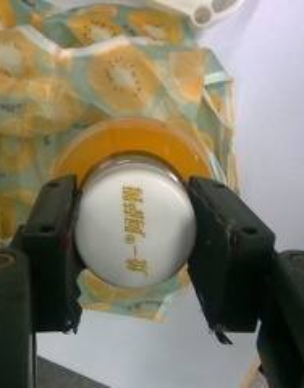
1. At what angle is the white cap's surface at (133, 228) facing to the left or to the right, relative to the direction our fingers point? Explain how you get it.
Normal (right, down, forward): [0.08, 0.18, -0.98]
Fingers: [-0.14, -0.30, 0.94]
Result: to the left by 3 degrees
